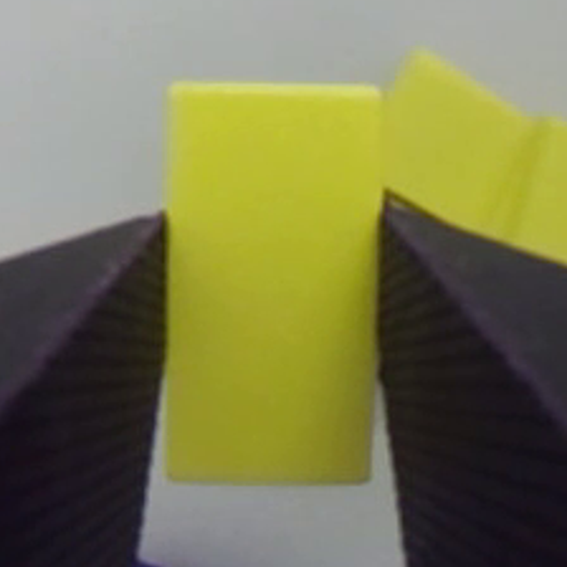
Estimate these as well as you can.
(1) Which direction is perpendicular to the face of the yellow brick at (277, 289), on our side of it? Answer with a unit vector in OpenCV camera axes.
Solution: (0.01, 0.19, -0.98)
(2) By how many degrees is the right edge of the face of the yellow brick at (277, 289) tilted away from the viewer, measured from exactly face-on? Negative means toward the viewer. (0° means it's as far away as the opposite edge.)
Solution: 0
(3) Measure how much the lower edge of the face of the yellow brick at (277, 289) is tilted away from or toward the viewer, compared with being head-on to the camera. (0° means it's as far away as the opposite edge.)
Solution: away by 11 deg
